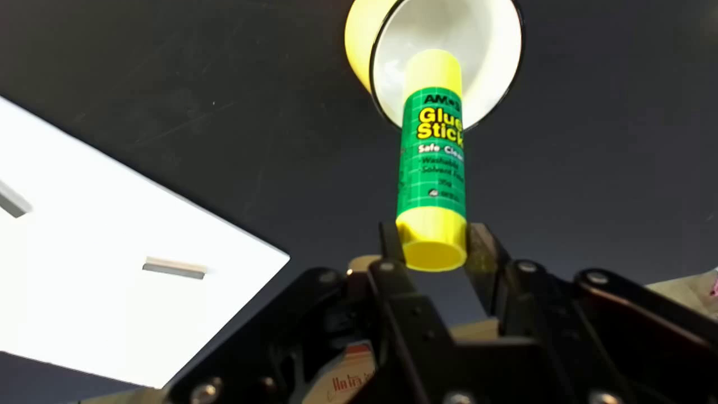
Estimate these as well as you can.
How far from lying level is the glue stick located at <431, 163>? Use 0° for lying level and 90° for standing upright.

56 deg.

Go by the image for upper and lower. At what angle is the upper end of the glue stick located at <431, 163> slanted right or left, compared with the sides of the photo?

0 deg.

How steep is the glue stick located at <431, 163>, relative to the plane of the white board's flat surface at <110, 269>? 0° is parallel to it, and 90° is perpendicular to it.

56 deg.

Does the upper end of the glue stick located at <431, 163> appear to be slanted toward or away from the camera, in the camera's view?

Away from the camera.

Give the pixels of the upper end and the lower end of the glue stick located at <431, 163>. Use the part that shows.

<431, 49> and <431, 271>

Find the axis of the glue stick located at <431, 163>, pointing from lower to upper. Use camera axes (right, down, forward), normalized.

[0.08, -0.88, 0.48]

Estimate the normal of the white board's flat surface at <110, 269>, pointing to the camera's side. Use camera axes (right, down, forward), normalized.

[0.26, 0.53, -0.81]

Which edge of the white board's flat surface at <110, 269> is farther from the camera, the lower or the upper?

The lower edge.

